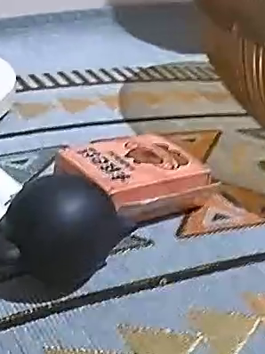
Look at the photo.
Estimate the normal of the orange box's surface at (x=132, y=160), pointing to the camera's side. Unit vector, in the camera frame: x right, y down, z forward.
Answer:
x=0.15, y=-0.85, z=-0.50
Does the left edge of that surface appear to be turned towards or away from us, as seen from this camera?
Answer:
towards
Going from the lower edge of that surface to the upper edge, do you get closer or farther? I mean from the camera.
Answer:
farther
